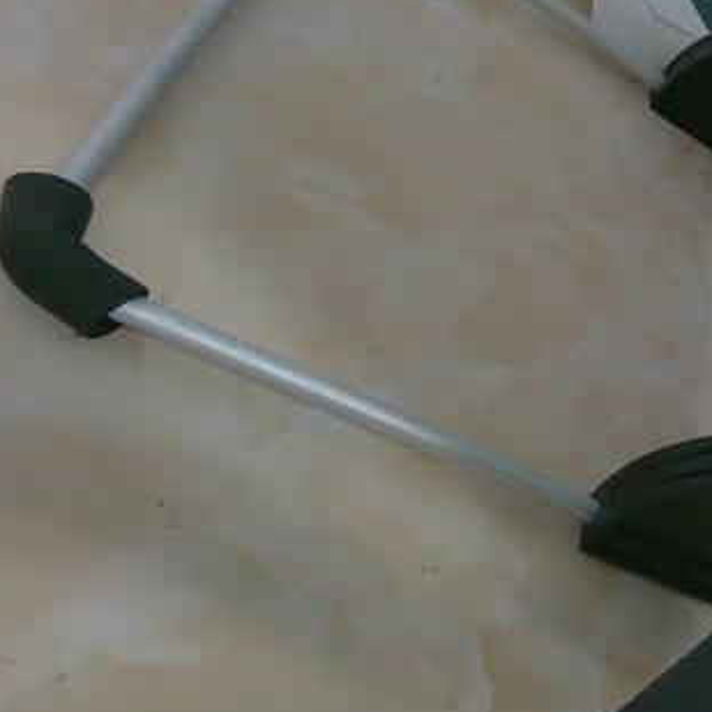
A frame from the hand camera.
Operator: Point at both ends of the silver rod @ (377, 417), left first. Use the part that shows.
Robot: (116, 305) and (596, 510)
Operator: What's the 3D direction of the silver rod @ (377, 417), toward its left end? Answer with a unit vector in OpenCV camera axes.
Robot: [-0.90, -0.43, -0.08]
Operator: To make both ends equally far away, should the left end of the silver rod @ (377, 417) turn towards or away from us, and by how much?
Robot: turn it 7° away from us
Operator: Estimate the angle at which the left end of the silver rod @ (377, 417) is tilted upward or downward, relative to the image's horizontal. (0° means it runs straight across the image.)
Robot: 23° up
